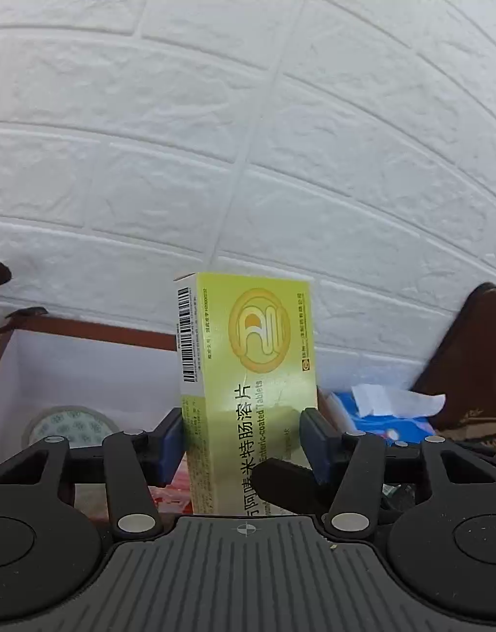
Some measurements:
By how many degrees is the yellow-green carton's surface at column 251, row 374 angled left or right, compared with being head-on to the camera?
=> Right by 34 deg
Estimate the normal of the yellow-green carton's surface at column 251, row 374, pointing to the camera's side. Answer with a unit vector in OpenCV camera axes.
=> x=0.55, y=-0.08, z=-0.83
